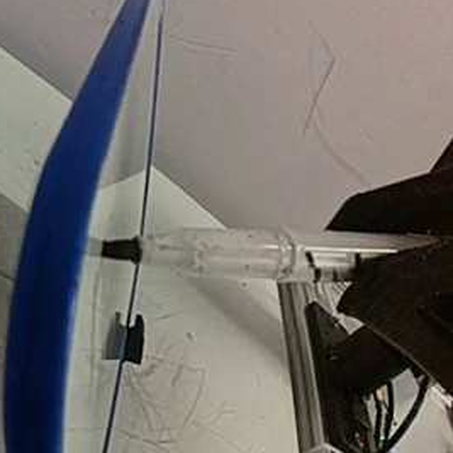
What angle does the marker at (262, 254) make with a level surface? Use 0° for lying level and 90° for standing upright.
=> 26°
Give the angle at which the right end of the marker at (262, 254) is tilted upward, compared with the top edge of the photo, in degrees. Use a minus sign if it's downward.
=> 0
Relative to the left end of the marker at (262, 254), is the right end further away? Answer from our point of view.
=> Yes
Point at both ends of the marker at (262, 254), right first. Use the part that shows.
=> (436, 254) and (88, 252)
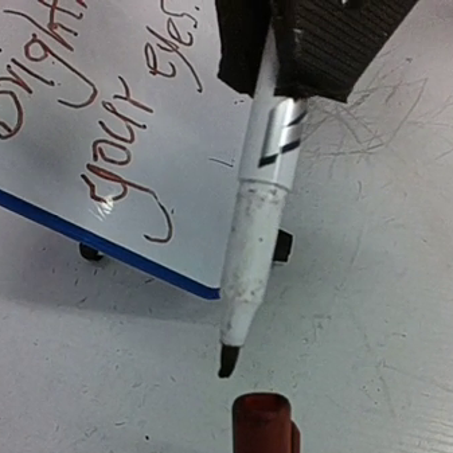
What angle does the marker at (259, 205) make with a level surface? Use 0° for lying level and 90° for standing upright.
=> 29°
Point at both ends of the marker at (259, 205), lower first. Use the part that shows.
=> (229, 378) and (291, 32)
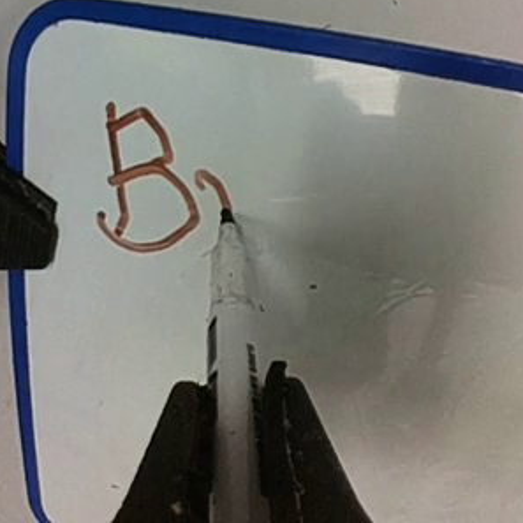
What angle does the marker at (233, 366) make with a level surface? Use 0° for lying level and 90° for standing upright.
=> 35°
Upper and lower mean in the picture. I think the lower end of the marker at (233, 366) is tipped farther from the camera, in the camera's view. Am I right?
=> No
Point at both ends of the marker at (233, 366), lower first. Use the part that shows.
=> (238, 522) and (229, 210)
